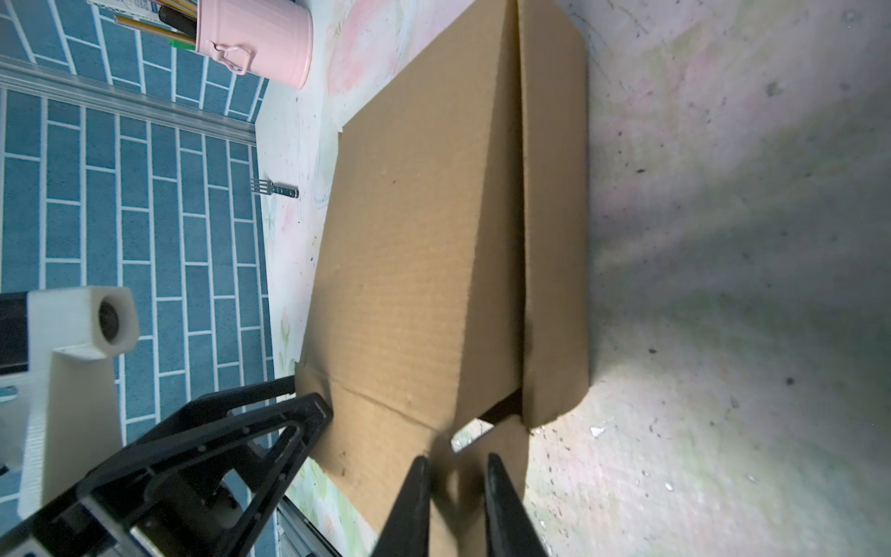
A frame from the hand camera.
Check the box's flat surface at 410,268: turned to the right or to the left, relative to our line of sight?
Left.
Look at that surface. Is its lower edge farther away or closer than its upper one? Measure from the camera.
Closer.
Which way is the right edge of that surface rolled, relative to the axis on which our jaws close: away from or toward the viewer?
Toward.
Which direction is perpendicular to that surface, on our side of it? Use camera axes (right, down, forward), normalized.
[-0.74, -0.23, -0.63]
